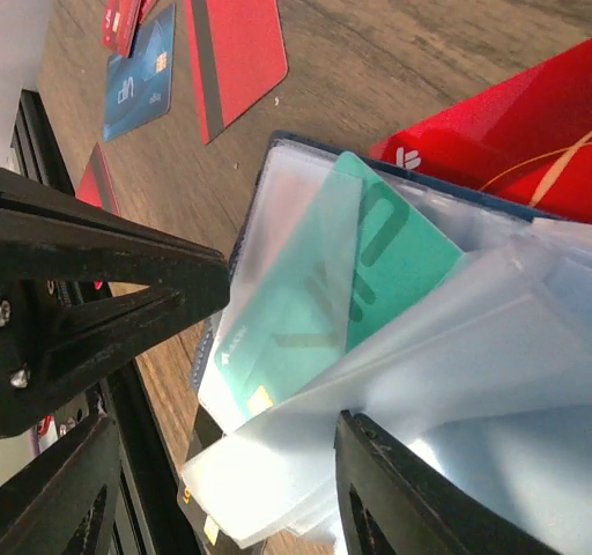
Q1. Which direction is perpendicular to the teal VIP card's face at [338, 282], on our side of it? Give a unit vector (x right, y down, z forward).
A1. (-0.73, -0.08, -0.68)

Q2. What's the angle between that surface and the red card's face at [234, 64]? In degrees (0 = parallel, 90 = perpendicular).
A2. 4°

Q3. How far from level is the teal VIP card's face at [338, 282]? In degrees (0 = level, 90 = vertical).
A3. 4°

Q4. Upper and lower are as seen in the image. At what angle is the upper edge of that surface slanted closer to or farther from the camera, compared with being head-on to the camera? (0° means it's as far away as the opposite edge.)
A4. 5° farther

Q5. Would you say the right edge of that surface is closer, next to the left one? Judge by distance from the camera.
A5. yes

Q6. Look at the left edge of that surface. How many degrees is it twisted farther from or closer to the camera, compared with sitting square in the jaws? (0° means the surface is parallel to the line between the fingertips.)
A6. 56° farther

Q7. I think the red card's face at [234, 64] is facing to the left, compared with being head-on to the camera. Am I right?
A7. yes

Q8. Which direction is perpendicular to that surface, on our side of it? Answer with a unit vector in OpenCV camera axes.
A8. (-0.70, -0.03, -0.71)

